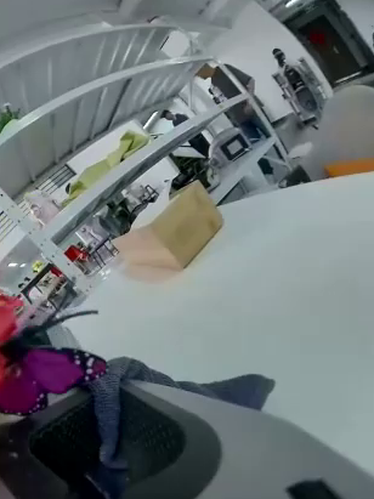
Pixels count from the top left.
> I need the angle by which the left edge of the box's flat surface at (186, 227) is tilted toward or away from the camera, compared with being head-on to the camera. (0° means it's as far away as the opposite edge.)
toward by 35 deg
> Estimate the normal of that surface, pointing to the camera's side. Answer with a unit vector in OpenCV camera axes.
(0.57, -0.07, -0.82)
